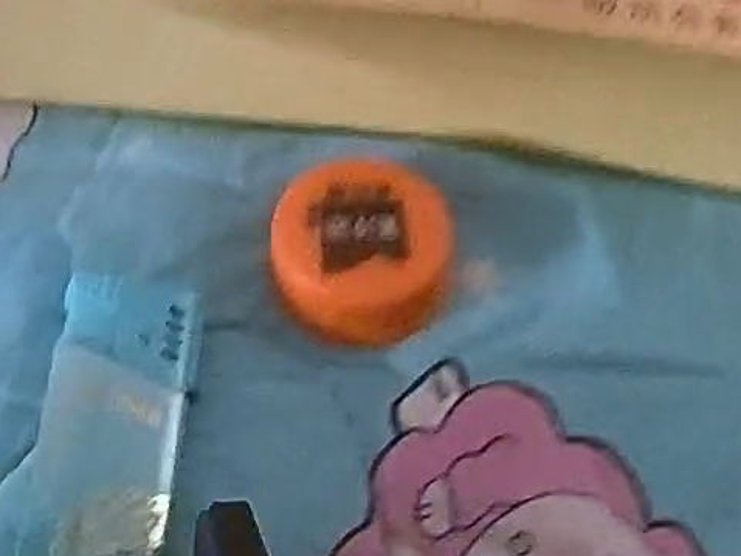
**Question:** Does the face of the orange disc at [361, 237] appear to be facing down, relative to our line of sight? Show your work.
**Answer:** Normal (right, down, forward): (0.05, -0.52, -0.86)
Result: No

